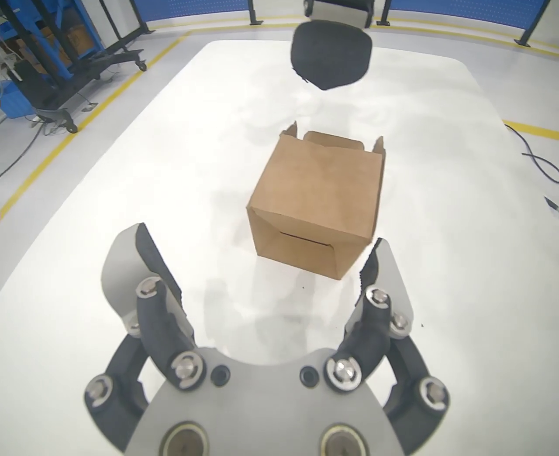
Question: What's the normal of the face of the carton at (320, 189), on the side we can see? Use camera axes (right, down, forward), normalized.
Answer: x=0.00, y=-0.51, z=-0.86

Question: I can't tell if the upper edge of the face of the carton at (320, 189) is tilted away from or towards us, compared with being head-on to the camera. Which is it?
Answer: away from us

